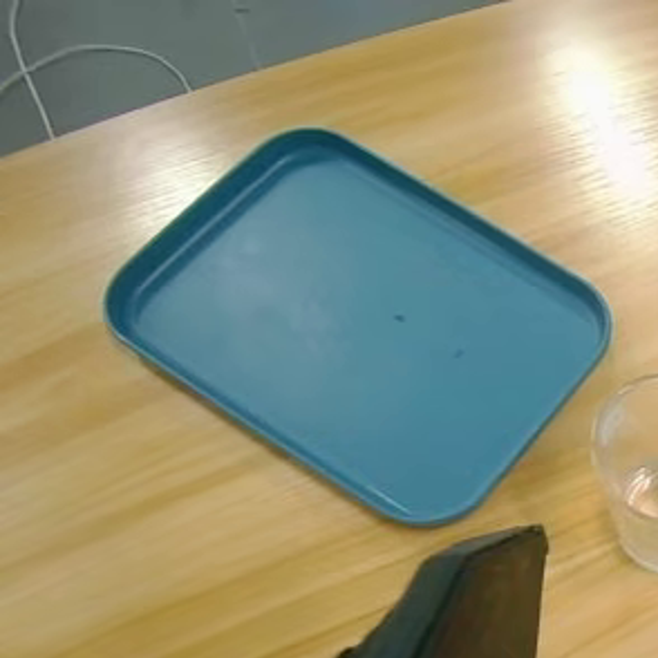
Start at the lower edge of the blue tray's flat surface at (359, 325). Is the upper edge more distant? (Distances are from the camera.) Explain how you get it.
Normal (right, down, forward): [-0.36, -0.56, -0.75]
Result: yes
